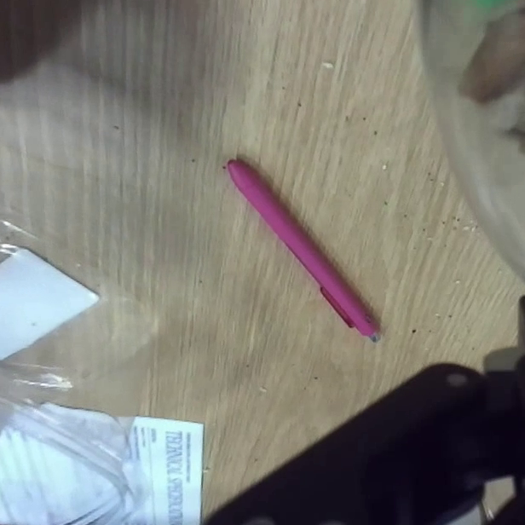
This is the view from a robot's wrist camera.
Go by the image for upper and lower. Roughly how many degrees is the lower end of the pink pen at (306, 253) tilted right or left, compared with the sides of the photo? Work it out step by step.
Ends: lower (376, 341); upper (231, 159)
Result: Right by 39 degrees
